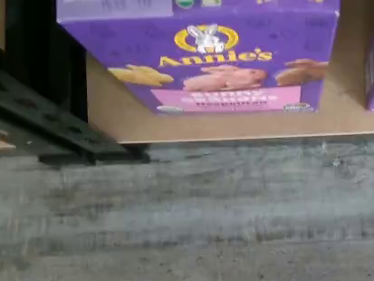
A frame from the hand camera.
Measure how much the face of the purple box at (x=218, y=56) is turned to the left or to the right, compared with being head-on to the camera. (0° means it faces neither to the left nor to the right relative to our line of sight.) 1° right
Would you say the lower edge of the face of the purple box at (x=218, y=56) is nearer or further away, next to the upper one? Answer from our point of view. further away
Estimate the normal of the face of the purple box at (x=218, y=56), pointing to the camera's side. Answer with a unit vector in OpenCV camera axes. x=0.01, y=0.98, z=-0.20
